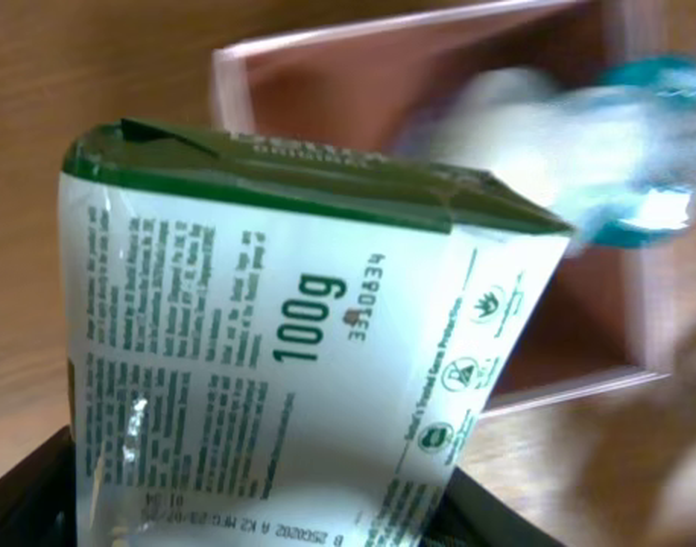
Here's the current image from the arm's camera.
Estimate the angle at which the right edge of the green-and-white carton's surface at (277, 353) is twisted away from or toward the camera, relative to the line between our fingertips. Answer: toward by 2 degrees
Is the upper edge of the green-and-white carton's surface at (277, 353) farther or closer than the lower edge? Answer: closer
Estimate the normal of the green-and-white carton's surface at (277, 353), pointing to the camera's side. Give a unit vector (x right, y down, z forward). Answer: x=0.16, y=0.40, z=-0.90
